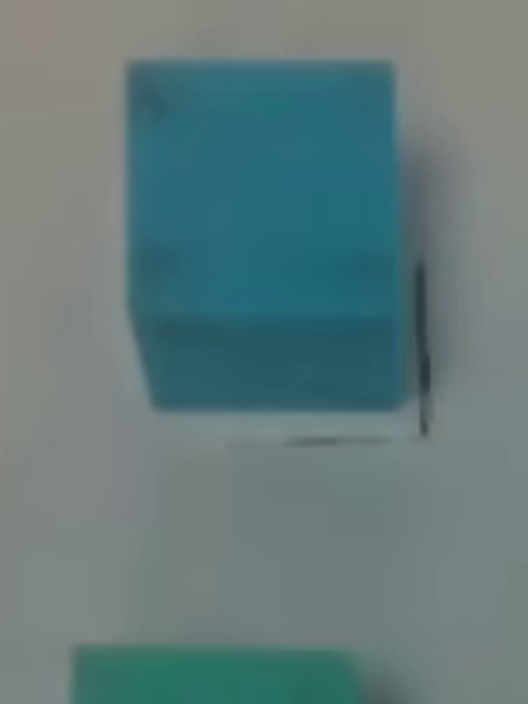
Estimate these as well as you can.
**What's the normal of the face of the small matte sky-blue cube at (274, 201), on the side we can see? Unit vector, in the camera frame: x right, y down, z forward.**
x=-0.02, y=-0.37, z=-0.93

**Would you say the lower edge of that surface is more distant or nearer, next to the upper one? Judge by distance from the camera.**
nearer

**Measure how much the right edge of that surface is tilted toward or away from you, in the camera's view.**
toward me by 1°

